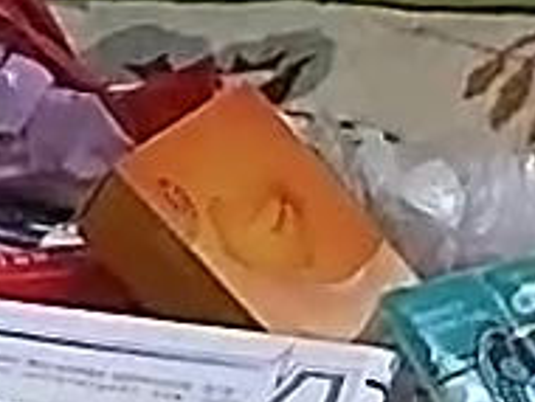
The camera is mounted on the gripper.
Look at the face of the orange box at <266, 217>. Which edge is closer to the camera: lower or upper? lower
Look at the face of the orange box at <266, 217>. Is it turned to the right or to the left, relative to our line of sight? right
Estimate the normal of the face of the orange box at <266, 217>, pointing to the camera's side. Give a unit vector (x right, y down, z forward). (0.48, -0.56, -0.67)
